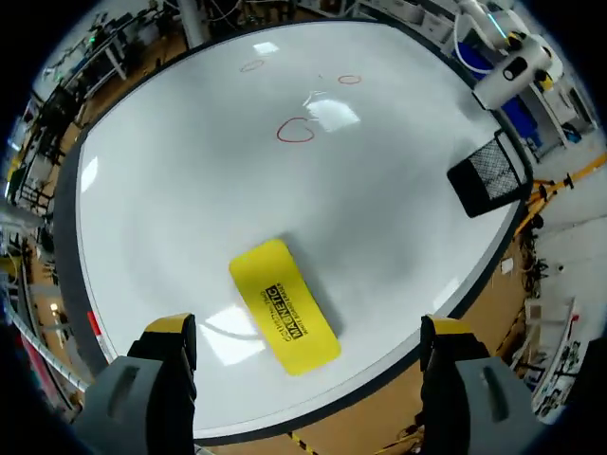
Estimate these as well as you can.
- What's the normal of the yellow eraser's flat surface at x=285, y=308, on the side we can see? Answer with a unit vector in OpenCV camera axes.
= (0.06, -0.22, -0.97)
